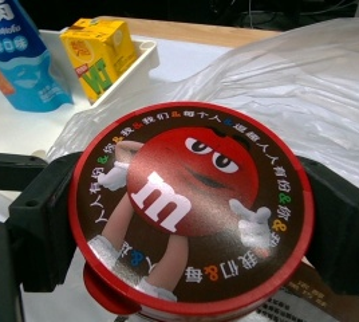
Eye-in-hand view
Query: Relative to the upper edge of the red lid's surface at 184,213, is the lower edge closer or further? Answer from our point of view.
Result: closer
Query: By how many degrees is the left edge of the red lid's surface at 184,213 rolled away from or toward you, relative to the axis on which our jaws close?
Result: away from me by 1 degree
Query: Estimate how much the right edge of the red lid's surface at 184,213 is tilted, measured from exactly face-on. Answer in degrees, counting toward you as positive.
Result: -4
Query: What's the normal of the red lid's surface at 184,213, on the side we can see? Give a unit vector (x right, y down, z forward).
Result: x=0.05, y=-0.58, z=-0.81
